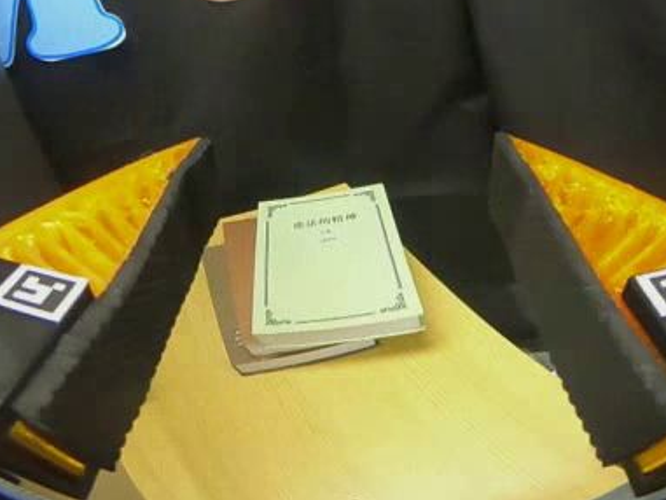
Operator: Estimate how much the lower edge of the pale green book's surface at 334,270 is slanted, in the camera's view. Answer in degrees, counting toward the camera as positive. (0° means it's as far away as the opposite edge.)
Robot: 37
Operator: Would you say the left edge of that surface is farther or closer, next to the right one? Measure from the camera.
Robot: farther
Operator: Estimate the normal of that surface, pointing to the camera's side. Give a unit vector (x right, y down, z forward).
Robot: (-0.21, -0.62, -0.76)
